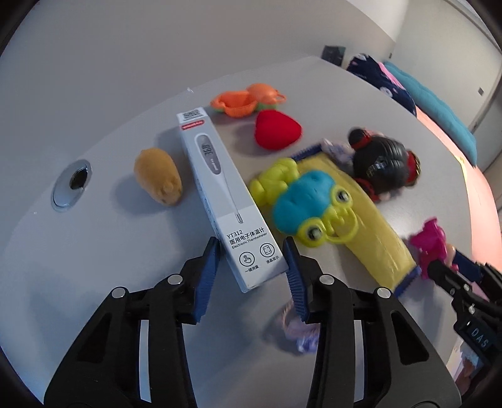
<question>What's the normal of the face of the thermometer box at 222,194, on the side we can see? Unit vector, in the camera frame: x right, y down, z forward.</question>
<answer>(0.05, -0.46, -0.89)</answer>
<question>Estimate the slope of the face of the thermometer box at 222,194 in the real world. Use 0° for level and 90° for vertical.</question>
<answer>3°</answer>
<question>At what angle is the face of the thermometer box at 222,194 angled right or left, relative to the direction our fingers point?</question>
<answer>Right by 3°</answer>
